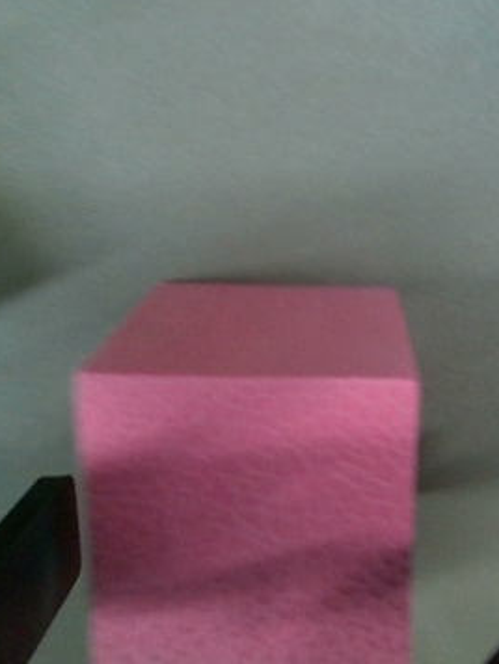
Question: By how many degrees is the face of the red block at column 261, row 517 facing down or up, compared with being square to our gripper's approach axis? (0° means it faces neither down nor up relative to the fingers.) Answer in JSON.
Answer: {"direction": "down", "degrees": 2}

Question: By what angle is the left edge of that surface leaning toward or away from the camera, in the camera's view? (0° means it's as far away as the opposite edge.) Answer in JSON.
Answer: {"direction": "away", "degrees": 5}

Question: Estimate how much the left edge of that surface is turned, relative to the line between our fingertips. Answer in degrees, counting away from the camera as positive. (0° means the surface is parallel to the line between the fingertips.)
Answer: -1

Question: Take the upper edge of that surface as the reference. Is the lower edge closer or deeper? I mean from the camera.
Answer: deeper

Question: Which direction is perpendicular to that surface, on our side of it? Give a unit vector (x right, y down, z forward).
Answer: x=-0.09, y=0.29, z=-0.95

